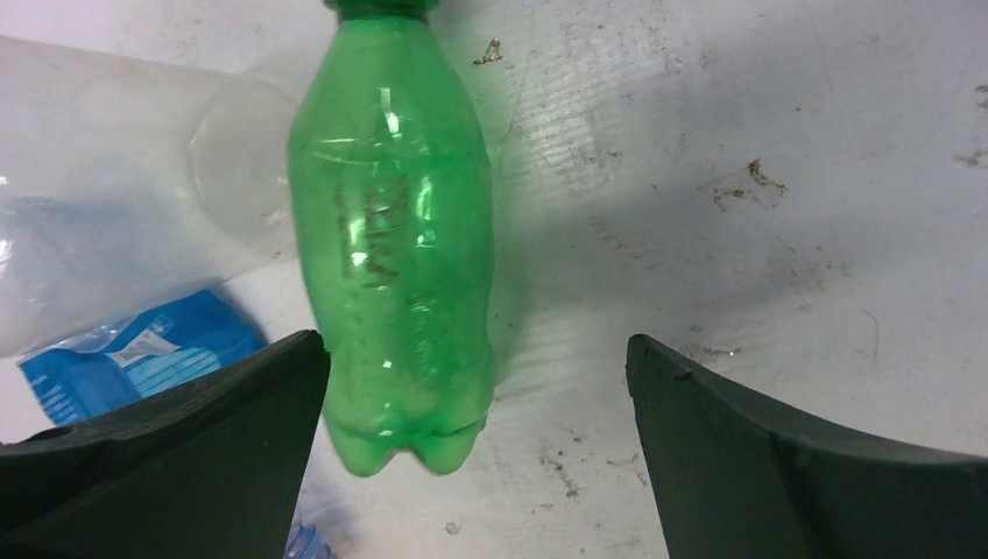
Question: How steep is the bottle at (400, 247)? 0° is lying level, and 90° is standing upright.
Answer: 5 degrees

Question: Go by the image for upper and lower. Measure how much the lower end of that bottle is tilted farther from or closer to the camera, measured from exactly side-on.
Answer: farther from the camera by 7 degrees

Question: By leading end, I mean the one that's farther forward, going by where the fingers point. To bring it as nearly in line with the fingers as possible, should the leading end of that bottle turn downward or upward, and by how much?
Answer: turn it downward by 50 degrees

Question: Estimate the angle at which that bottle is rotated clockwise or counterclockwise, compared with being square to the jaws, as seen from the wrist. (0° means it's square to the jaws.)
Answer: counterclockwise by 5 degrees

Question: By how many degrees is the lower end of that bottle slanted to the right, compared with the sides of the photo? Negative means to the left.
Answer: 6

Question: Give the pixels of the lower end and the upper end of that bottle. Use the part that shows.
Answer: (424, 477) and (375, 0)

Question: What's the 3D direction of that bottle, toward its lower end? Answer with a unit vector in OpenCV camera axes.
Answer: (0.07, 0.98, 0.18)

